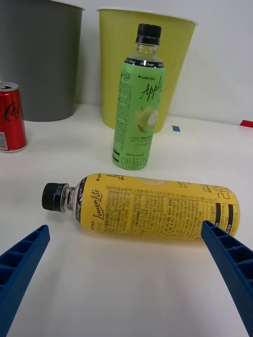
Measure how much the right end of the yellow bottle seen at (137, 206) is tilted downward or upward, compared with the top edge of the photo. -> downward by 3°
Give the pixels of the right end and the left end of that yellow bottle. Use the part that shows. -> (239, 212) and (41, 200)
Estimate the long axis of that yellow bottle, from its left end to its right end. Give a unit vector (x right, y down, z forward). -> [1.00, 0.06, 0.01]
